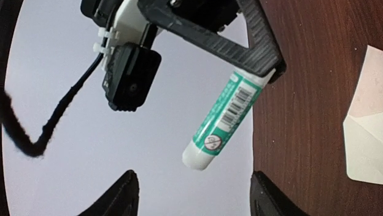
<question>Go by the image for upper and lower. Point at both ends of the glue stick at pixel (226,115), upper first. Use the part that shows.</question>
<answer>(263,61) and (187,166)</answer>
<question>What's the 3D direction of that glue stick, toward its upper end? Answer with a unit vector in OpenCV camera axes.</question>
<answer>[0.53, -0.79, -0.32]</answer>
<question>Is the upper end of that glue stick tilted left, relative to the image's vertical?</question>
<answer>nope</answer>
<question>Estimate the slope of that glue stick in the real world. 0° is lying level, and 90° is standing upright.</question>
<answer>29 deg</answer>
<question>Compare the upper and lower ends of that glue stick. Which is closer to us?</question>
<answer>the upper end</answer>
